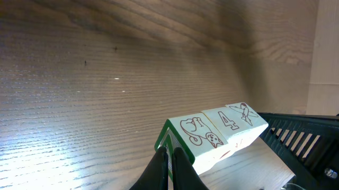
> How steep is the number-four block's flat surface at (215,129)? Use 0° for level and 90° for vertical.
56 degrees.
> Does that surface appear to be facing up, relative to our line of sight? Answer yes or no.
Yes.
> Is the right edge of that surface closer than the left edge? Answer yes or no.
No.
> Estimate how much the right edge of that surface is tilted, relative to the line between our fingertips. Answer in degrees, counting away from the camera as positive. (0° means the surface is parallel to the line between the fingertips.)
19
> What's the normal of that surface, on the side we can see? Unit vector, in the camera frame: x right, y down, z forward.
x=0.33, y=-0.76, z=-0.56
